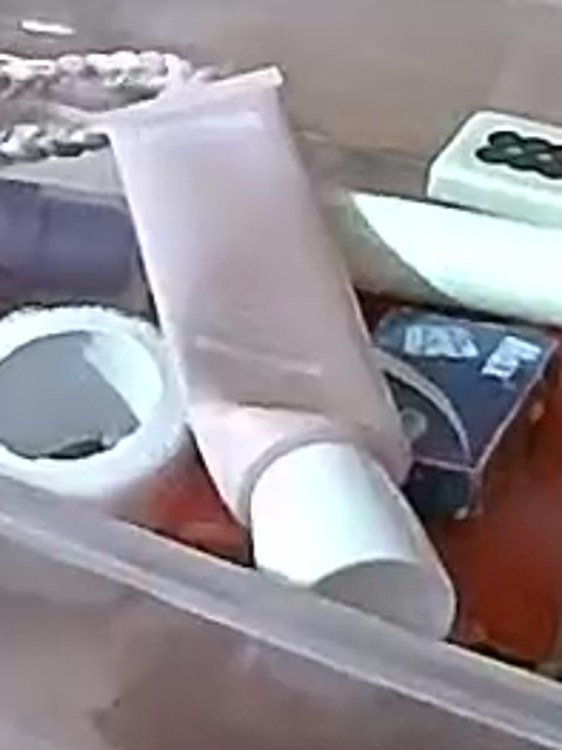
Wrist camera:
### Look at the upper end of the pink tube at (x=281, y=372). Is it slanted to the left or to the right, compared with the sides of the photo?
Left

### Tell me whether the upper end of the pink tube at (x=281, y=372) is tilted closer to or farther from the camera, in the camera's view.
Farther

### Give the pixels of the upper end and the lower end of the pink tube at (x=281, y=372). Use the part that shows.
(x=173, y=83) and (x=390, y=659)

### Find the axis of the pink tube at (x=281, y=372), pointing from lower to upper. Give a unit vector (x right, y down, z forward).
(-0.19, -0.51, 0.84)

